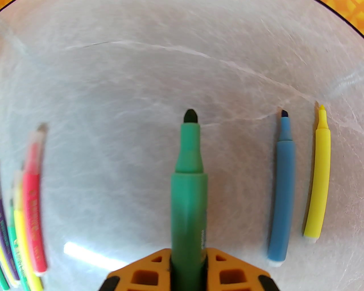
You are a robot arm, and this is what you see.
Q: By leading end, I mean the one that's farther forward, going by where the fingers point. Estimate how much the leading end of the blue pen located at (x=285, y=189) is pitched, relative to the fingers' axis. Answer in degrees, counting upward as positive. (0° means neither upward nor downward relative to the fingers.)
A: 55
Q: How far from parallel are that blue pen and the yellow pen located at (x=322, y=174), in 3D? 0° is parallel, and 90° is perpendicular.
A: 5 degrees
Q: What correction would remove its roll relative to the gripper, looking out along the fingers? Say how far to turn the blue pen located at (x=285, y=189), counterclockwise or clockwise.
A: Turn it 6 degrees counterclockwise
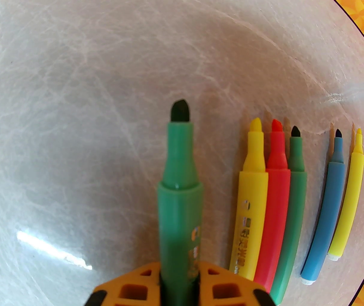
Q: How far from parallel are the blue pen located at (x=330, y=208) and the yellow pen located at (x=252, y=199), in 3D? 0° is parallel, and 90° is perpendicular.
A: 8 degrees
